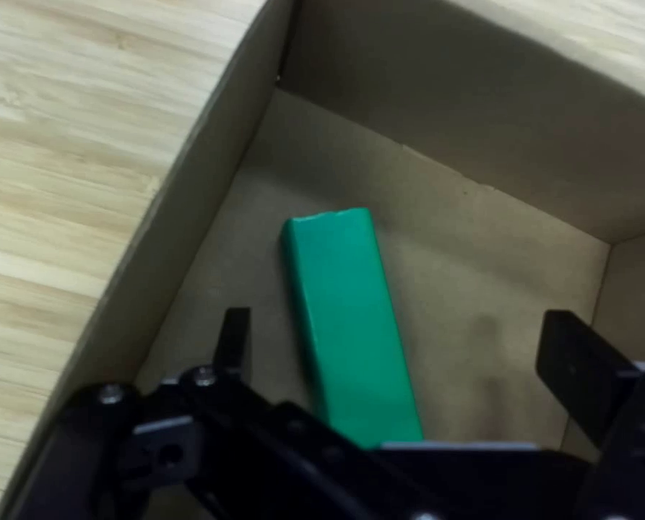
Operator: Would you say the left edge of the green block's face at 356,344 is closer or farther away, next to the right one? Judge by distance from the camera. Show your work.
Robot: Normal (right, down, forward): x=0.20, y=-0.18, z=-0.96
Result: closer
